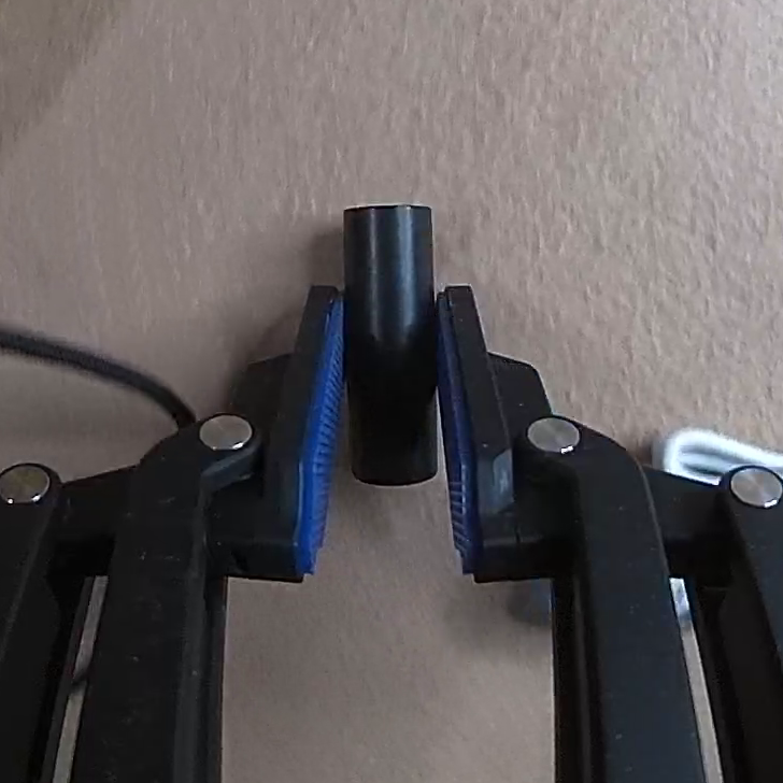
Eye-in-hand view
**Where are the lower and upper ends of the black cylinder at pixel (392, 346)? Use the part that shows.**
(395, 486) and (388, 205)

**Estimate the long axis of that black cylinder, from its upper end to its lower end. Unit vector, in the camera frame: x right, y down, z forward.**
(0.02, 0.96, 0.27)

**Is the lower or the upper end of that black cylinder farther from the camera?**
Lower

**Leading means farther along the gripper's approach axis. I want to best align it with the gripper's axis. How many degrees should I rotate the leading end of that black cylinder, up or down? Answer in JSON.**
{"turn": "down", "degrees": 69}

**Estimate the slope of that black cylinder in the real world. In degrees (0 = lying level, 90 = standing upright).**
7°

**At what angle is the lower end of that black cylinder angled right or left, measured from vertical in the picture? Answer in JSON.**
{"direction": "right", "degrees": 1}

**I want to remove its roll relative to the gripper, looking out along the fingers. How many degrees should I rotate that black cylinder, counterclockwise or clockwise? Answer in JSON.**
{"turn": "clockwise", "degrees": 2}

